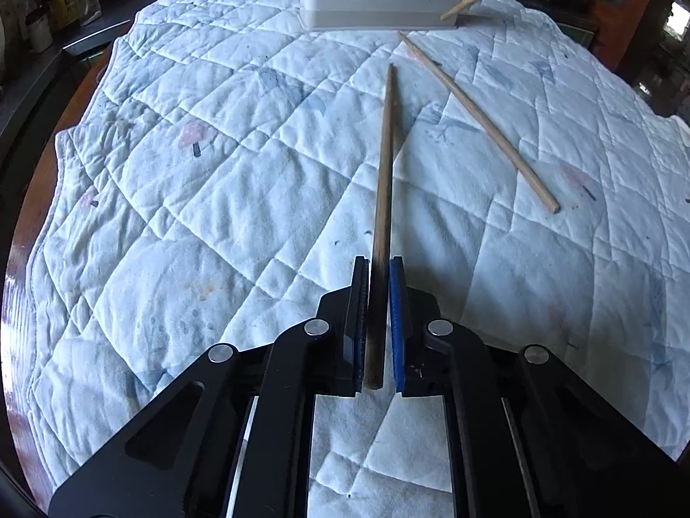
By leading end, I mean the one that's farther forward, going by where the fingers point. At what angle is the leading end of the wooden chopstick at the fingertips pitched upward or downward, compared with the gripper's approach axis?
31° up
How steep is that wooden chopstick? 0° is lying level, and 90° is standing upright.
5°
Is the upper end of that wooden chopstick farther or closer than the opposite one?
farther
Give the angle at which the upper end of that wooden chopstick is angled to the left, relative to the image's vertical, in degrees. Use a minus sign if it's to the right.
-3
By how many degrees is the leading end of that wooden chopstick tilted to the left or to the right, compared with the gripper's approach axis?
3° right
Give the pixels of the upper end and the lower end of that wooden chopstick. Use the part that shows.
column 390, row 64 and column 373, row 389
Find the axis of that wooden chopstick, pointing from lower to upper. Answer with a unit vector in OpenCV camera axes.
[0.11, -0.86, 0.50]
